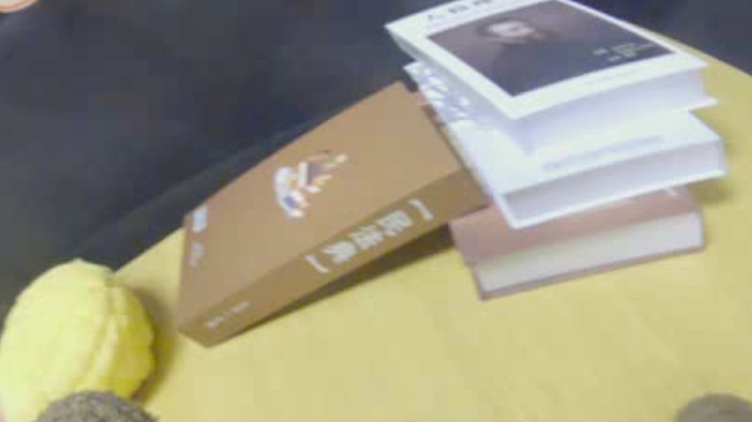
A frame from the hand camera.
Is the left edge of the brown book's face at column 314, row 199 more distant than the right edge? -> yes
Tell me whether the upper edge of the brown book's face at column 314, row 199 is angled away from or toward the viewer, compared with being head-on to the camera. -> away
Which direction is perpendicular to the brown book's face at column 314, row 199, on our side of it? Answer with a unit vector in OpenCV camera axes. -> (-0.54, -0.62, -0.57)
